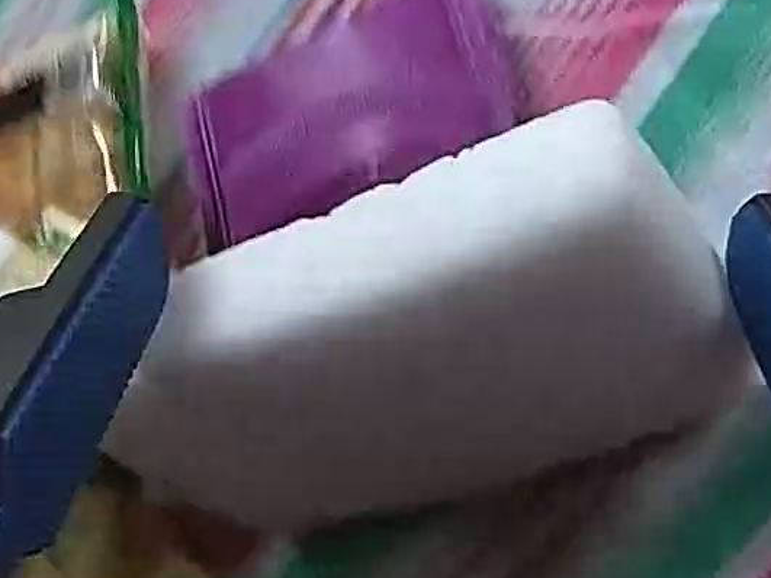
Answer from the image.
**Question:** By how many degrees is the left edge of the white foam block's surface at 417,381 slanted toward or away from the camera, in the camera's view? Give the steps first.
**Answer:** Normal (right, down, forward): [-0.03, 0.74, -0.67]
Result: 0°

